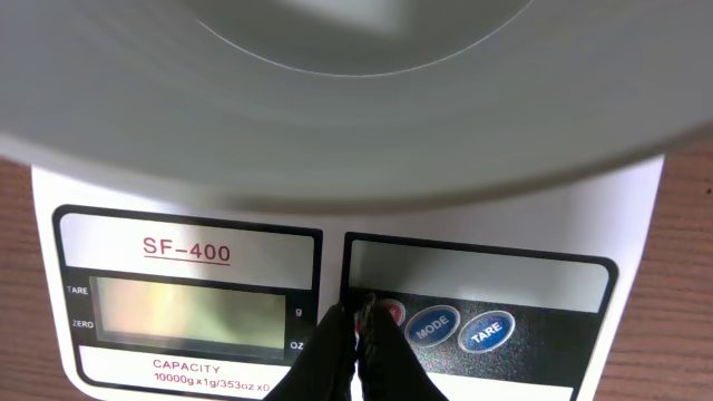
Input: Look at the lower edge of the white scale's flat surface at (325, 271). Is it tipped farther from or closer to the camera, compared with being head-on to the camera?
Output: farther from the camera
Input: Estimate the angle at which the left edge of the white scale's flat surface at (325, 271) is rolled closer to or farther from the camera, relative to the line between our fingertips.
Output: farther from the camera by 2 degrees
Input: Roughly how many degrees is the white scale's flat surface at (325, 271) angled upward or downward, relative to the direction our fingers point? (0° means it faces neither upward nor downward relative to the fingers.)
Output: upward by 11 degrees
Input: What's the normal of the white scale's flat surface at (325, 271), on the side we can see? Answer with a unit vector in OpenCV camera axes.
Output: x=-0.04, y=0.26, z=-0.96
